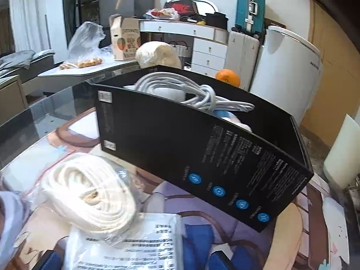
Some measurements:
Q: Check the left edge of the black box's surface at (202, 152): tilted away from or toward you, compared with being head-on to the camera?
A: away
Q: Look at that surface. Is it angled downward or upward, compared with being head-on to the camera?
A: down
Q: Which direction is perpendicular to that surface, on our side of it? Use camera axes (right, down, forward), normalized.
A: (-0.41, 0.43, -0.80)
